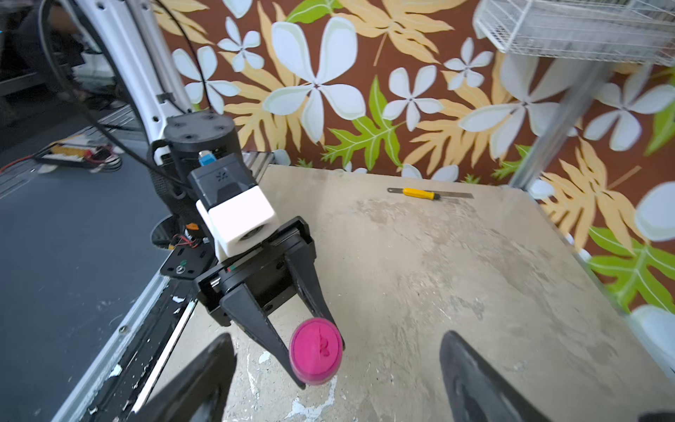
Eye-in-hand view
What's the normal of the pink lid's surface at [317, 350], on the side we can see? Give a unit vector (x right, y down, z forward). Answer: (0.04, -0.64, -0.77)
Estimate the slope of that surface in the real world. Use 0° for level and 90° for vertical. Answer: 8 degrees
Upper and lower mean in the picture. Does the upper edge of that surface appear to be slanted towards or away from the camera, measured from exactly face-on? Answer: Away
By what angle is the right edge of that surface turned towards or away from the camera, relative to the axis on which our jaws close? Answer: Away by 2 degrees
